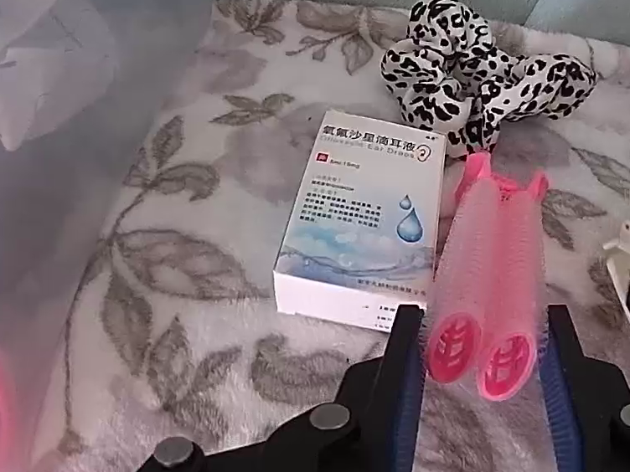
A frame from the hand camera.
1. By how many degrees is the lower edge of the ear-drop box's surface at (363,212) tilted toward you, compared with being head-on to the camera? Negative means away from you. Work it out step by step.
Normal (right, down, forward): (0.03, -0.55, -0.83)
Result: 36
